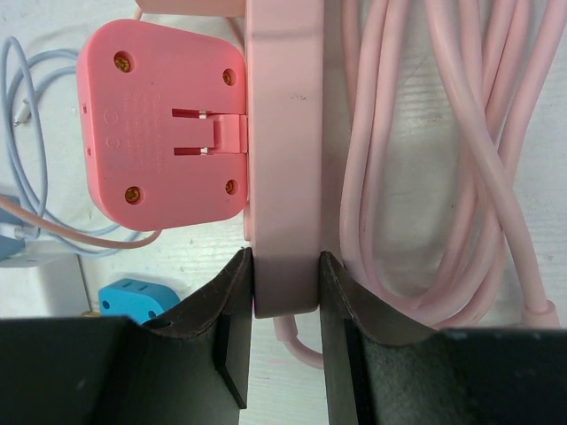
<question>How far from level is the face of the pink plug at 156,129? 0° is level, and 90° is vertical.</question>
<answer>55°</answer>
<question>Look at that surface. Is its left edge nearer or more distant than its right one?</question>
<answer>nearer</answer>
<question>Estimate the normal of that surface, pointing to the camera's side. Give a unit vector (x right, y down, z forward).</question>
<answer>x=0.58, y=0.15, z=-0.80</answer>
